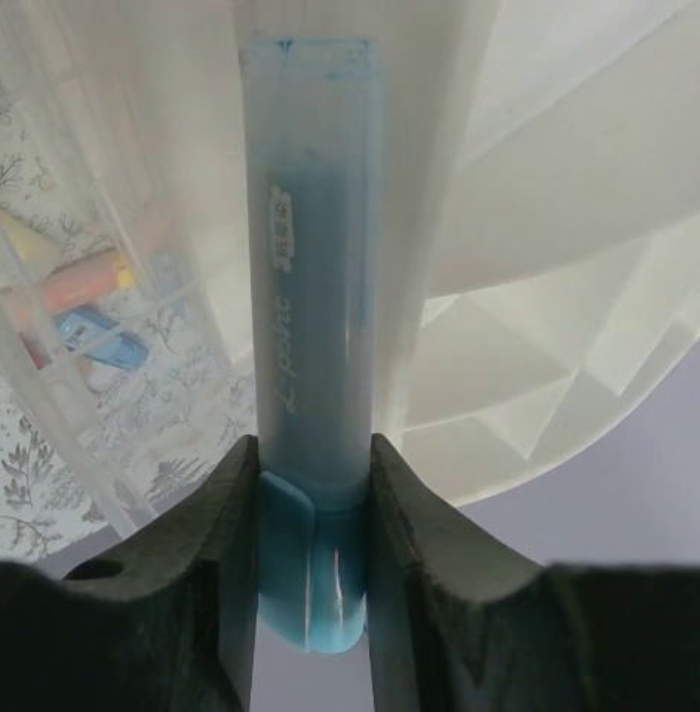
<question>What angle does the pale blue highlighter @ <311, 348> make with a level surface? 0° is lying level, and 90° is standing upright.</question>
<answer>25 deg</answer>
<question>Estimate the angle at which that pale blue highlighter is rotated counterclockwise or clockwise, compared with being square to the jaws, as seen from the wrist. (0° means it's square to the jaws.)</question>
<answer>0 deg</answer>
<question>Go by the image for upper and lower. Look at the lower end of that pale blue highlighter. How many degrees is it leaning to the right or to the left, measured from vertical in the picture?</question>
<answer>1 deg to the right</answer>
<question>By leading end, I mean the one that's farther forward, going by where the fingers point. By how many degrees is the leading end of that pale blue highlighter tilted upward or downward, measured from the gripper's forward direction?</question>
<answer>62 deg upward</answer>
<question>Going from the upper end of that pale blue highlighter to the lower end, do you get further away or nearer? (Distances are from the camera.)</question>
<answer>further away</answer>
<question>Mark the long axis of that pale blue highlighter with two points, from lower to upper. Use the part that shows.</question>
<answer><315, 652> and <307, 37></answer>
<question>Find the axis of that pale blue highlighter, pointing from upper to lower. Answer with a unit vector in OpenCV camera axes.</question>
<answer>[-0.01, 0.93, 0.36]</answer>
